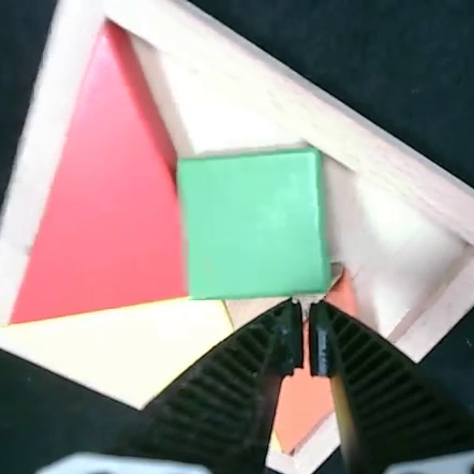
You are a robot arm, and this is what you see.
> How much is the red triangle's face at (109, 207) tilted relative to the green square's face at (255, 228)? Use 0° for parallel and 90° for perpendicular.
9 degrees
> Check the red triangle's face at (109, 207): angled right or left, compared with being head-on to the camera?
left
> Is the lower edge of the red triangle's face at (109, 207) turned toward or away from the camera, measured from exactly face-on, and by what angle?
24 degrees away from the camera
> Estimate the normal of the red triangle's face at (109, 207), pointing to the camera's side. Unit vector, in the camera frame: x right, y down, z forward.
x=-0.26, y=0.42, z=-0.87
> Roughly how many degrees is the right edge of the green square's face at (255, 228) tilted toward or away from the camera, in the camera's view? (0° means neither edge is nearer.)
16 degrees toward the camera
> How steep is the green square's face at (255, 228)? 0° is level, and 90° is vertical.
8 degrees
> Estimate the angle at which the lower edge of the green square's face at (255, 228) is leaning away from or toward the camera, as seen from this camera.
15 degrees away from the camera
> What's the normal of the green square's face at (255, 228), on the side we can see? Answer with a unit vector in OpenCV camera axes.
x=-0.30, y=0.27, z=-0.91
